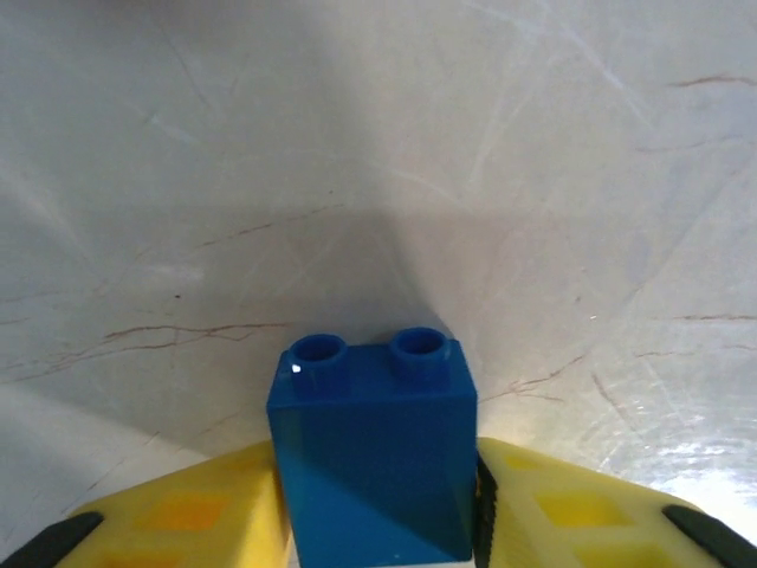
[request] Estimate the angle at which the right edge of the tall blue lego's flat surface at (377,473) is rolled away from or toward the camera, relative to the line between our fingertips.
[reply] 3° away
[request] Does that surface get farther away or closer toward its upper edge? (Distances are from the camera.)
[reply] Closer
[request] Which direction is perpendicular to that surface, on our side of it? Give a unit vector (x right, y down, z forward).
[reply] (0.06, 0.40, -0.92)
